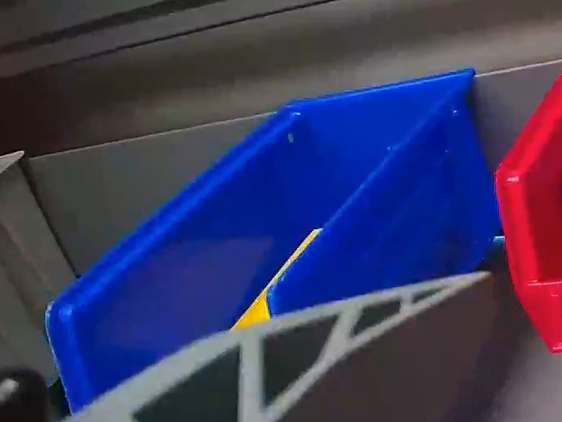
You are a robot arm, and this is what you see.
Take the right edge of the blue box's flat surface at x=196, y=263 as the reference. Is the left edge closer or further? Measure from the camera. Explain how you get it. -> Normal (right, down, forward): (0.79, -0.04, -0.62)
Result: Closer
